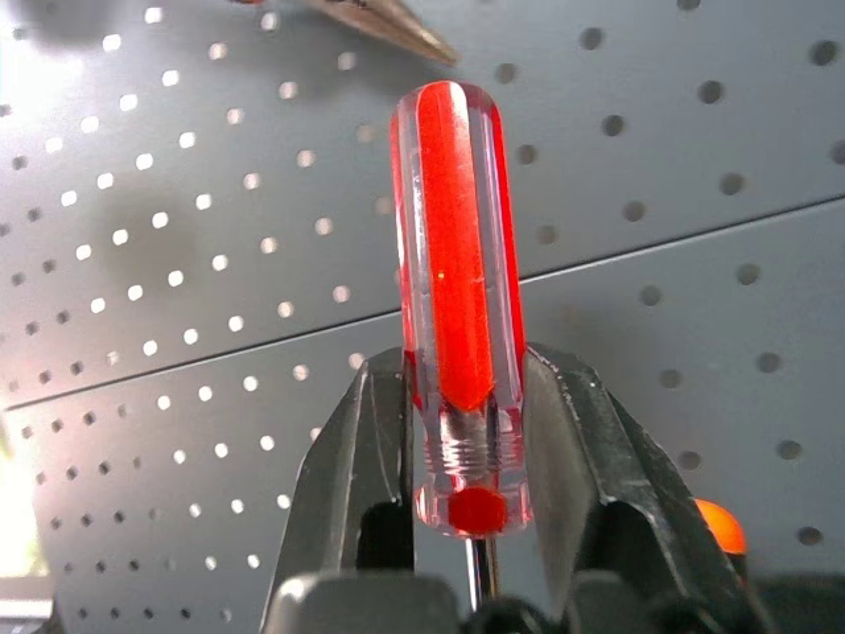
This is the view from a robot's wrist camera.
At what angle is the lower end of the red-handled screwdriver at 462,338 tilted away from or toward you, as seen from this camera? Toward by 5°.
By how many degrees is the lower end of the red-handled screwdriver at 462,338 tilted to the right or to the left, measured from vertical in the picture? Right by 5°.
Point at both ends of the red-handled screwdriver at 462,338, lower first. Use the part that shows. 483,603 and 440,82
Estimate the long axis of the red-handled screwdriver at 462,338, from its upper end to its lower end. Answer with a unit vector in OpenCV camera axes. (0.07, 0.99, -0.11)
